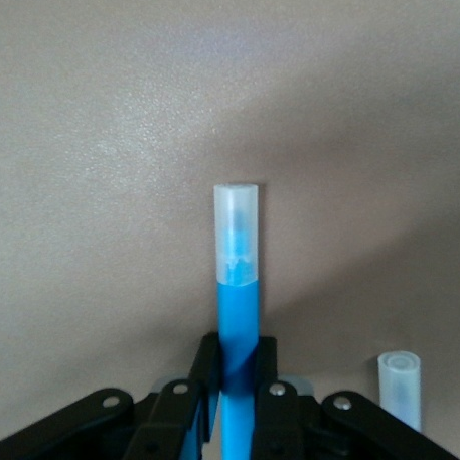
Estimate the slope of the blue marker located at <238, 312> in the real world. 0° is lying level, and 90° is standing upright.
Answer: 2 deg.
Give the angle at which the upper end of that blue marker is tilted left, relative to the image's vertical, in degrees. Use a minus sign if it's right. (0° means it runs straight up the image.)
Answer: 1
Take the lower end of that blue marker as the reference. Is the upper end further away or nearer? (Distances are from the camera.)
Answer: Nearer.
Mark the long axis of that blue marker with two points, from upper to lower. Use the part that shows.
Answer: <236, 184> and <239, 459>
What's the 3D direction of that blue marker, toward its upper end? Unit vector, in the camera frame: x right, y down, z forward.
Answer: (-0.01, -0.98, -0.19)
